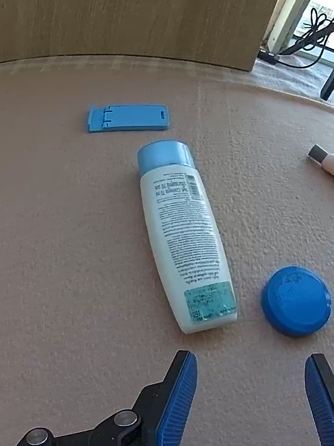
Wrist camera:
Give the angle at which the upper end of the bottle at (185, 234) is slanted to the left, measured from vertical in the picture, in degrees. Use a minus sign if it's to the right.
15
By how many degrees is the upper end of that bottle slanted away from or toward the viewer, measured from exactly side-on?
away by 28 degrees
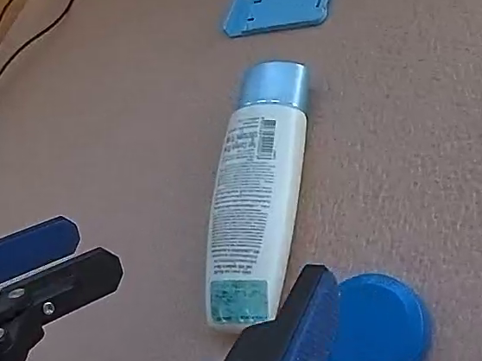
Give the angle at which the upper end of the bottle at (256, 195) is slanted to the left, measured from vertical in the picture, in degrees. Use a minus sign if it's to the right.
-10
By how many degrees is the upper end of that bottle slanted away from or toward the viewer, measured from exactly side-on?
away by 18 degrees
